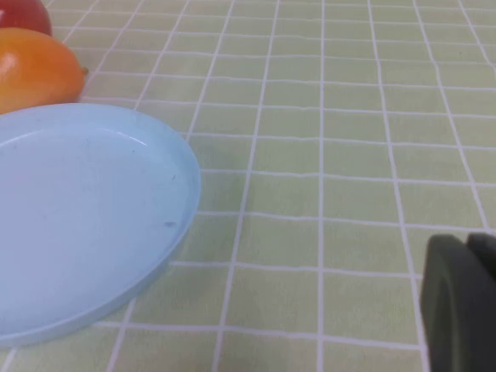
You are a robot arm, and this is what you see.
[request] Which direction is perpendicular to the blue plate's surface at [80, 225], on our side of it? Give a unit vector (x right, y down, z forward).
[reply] x=0.00, y=-0.71, z=-0.70
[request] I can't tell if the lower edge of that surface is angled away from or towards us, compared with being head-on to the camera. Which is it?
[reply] Towards.
